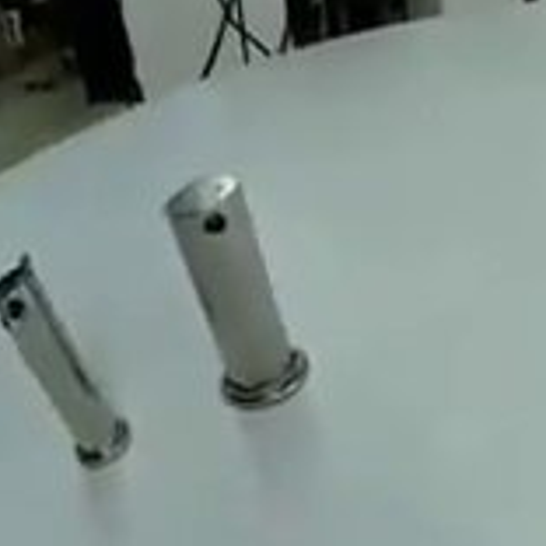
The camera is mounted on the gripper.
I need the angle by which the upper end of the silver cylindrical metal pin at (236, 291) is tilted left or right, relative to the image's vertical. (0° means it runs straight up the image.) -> left by 20°
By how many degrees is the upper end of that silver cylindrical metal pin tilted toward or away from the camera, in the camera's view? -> toward by 32°
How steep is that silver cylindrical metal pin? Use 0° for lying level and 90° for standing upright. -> 89°
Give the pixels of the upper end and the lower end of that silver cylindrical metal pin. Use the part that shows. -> (198, 180) and (277, 402)
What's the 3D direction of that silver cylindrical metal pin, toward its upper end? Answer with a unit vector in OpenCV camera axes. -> x=-0.28, y=-0.82, z=-0.51
